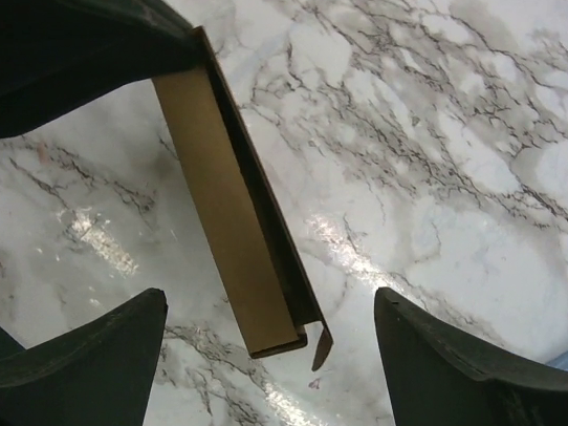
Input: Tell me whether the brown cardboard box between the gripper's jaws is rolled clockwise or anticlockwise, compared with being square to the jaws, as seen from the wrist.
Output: anticlockwise
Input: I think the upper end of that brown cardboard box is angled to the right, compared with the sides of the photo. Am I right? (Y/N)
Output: N
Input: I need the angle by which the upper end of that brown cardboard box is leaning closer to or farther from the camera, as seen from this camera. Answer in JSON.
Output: {"direction": "closer", "degrees": 2}
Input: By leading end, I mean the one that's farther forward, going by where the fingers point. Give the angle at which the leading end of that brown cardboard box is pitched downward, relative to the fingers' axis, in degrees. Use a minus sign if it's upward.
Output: -48
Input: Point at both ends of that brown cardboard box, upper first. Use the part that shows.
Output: x=171, y=37 and x=299, y=376
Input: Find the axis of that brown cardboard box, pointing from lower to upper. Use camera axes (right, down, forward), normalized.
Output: [-0.34, -0.94, -0.07]
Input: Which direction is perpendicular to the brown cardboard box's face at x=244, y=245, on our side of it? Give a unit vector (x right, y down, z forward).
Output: [-0.16, 0.11, -0.98]
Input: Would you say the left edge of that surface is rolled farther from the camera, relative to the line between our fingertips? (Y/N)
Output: Y
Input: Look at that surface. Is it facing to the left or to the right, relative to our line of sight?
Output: left
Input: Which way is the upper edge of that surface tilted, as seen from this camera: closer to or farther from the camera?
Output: closer
